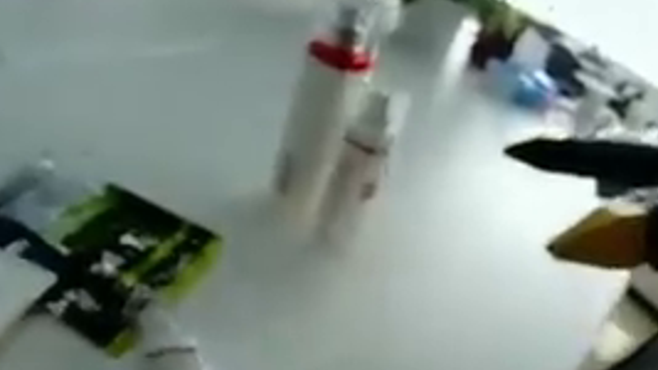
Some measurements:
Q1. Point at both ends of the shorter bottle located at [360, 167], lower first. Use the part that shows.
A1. [329, 242] and [388, 92]

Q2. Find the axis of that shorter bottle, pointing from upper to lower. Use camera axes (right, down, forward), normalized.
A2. (-0.33, 0.85, 0.41)

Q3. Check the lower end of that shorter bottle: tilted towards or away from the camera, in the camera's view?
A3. Away from the camera

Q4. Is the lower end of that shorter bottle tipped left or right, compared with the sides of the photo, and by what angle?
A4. 21° left

